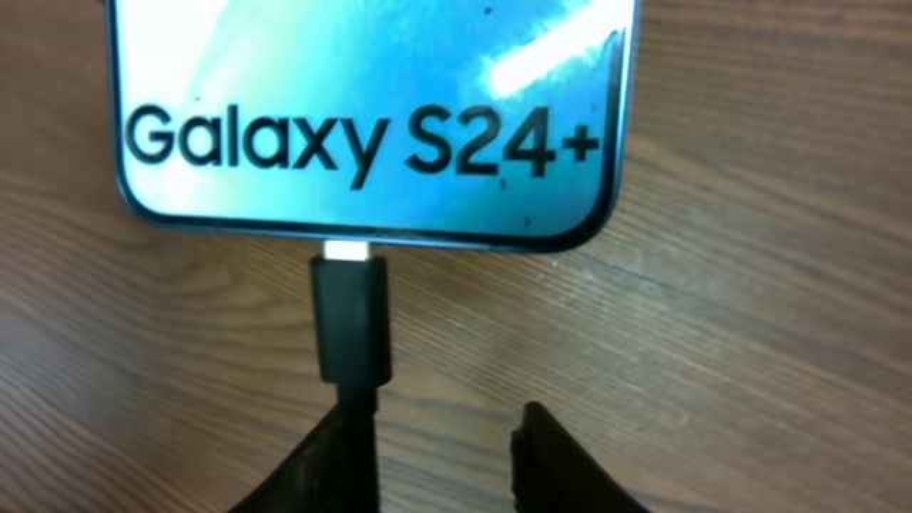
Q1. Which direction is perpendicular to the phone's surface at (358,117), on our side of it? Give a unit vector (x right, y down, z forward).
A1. [-0.16, 0.16, -0.97]

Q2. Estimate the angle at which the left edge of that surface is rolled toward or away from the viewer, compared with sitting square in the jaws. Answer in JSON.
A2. {"direction": "away", "degrees": 9}

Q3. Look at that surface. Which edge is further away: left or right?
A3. the left edge

